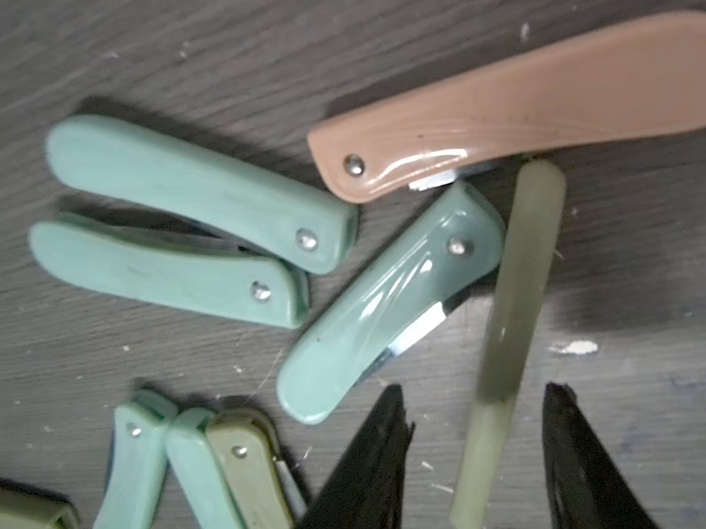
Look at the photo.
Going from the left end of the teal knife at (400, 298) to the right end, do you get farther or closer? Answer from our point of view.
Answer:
closer
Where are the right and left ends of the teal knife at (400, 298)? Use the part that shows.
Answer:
(496, 211) and (282, 405)
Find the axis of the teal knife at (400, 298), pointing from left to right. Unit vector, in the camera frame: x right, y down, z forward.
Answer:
[0.55, -0.53, -0.65]
